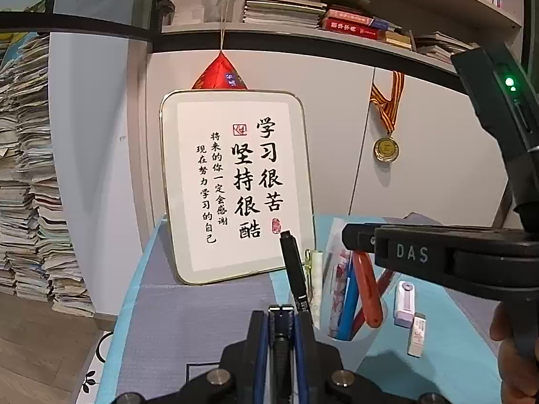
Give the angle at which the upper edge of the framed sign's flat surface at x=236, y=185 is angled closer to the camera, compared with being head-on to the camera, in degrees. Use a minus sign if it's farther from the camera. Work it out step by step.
Normal (right, down, forward): [0.37, -0.03, -0.93]
Result: -5
